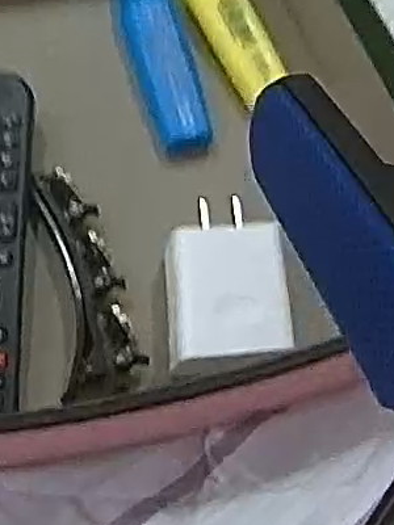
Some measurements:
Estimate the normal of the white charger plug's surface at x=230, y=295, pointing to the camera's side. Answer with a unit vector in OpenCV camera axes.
(0.16, -0.44, -0.88)
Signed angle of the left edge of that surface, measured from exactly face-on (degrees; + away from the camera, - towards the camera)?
-12
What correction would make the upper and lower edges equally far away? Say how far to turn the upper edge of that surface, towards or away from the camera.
turn it towards the camera by 24°
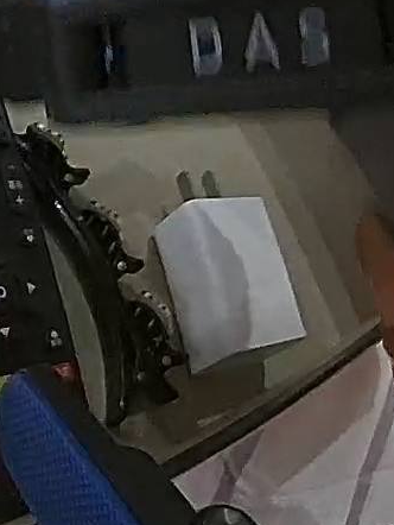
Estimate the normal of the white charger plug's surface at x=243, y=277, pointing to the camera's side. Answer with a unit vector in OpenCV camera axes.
(0.58, -0.43, -0.69)
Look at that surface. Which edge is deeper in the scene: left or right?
right
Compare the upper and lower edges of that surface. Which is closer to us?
lower
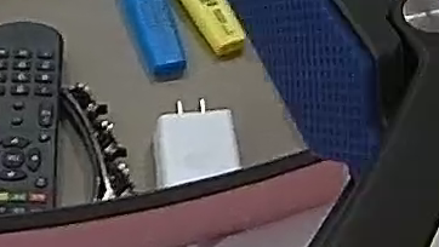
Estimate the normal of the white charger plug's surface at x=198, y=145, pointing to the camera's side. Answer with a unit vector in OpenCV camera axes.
(0.17, -0.60, -0.78)
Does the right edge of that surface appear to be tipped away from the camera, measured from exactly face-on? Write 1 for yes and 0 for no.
1
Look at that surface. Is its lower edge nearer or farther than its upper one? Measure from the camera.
nearer
